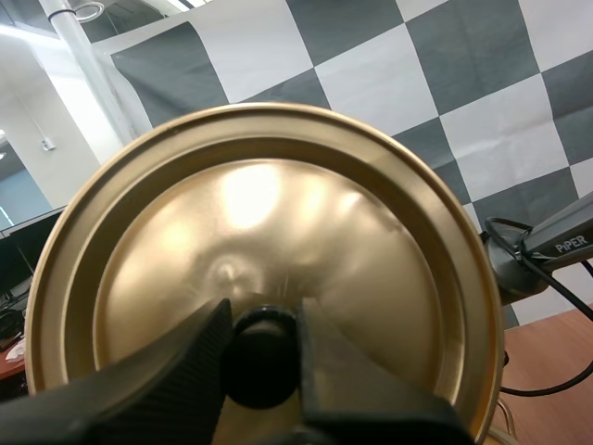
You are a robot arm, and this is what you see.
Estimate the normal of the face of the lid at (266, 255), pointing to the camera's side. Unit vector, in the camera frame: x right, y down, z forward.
(0.00, -0.08, -1.00)
